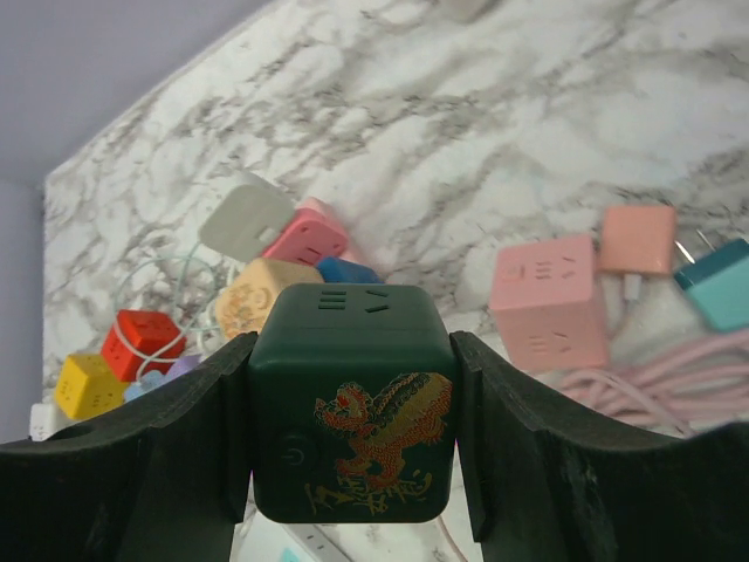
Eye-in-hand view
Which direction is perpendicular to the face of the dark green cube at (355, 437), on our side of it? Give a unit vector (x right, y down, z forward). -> x=0.03, y=0.27, z=-0.96
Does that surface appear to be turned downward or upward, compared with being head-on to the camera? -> Down.
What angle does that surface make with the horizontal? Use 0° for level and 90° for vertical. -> 40°.
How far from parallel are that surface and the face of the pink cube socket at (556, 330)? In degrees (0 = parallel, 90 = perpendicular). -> 34°.
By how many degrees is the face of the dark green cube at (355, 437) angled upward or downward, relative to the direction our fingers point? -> 34° up.
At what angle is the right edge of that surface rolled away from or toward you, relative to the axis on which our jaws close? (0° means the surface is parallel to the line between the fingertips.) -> 2° away.
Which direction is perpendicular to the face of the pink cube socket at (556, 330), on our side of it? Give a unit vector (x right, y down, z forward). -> x=-0.30, y=0.66, z=-0.68
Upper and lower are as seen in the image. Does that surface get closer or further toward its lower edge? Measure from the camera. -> Further.
